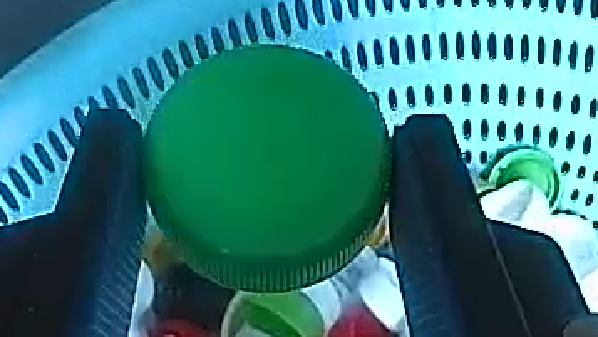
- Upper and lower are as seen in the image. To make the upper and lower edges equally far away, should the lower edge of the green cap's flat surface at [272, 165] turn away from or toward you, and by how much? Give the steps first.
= Normal (right, down, forward): (0.04, -0.50, -0.87)
Result: Turn it away from me by 30 deg.
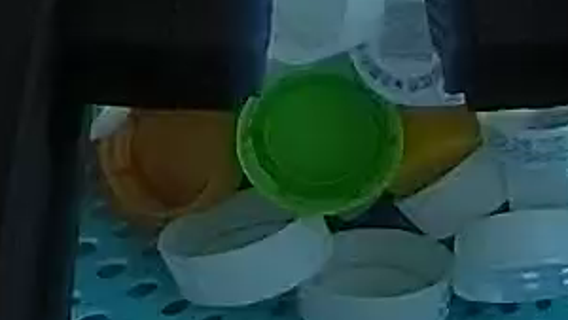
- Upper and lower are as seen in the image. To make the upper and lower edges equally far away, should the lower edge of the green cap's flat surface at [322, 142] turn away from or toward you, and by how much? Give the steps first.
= Normal (right, down, forward): (-0.08, 0.16, -0.98)
Result: Turn it toward me by 9 deg.
